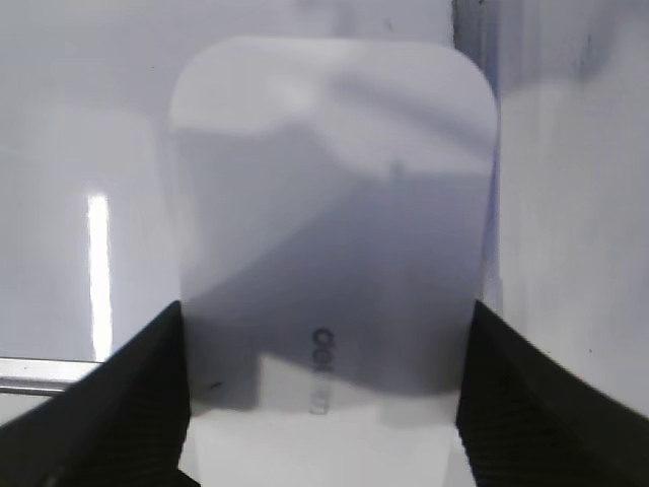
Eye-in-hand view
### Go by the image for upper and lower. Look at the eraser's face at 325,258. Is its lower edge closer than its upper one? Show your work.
Normal (right, down, forward): [-0.01, 0.34, -0.94]
Result: no

